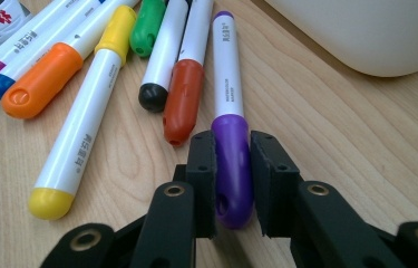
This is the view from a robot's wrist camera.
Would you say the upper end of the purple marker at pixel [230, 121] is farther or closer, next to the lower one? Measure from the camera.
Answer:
farther
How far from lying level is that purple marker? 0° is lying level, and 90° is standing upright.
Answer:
2°
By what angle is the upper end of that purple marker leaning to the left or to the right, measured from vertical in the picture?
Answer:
left by 4°
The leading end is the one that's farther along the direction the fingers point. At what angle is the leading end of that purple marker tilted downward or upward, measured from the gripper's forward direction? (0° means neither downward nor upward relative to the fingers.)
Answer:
up by 42°
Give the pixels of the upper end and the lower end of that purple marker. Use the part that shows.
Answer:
[222, 11] and [237, 228]
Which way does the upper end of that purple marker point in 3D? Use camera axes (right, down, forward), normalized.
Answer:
x=-0.01, y=-0.86, z=0.51
